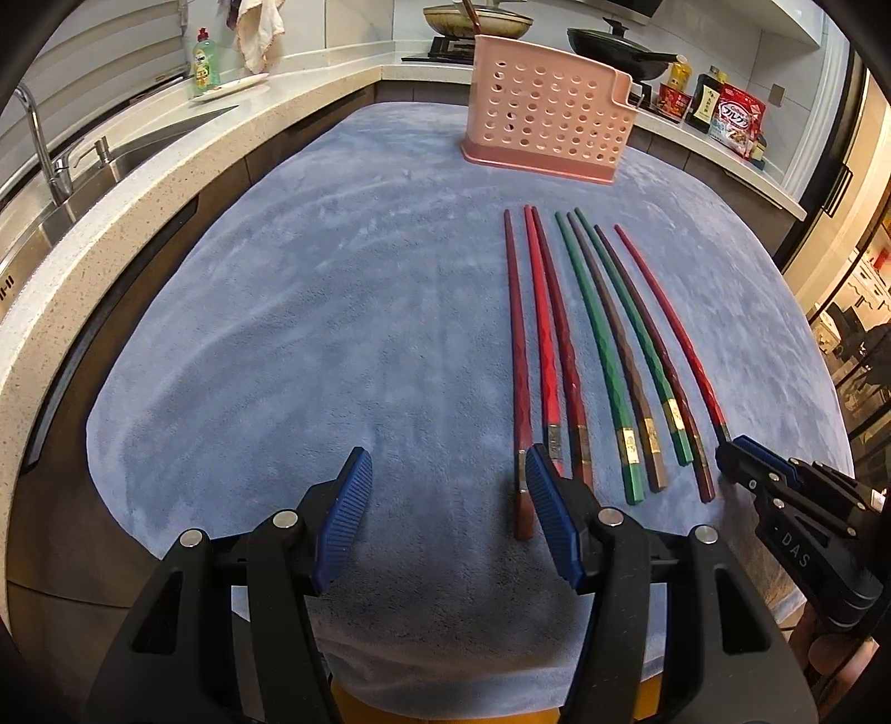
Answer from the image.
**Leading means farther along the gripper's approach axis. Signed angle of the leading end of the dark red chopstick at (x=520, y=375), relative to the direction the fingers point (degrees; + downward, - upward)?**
-40

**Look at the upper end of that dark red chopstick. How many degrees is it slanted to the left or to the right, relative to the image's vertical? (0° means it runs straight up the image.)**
3 deg left

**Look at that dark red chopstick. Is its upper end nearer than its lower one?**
No

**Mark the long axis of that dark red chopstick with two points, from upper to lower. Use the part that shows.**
(x=506, y=209) and (x=521, y=540)

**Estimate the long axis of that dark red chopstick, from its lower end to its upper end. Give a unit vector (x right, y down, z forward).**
[0.08, -0.82, 0.56]

